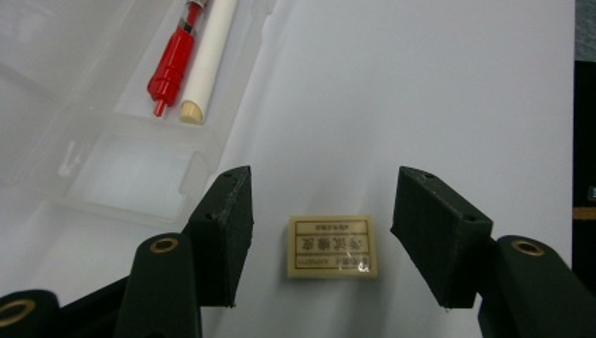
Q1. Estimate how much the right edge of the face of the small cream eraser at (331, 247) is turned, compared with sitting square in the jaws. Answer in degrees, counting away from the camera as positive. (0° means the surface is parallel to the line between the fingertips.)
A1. -5

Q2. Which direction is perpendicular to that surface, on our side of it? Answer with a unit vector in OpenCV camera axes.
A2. (-0.08, -0.28, -0.96)

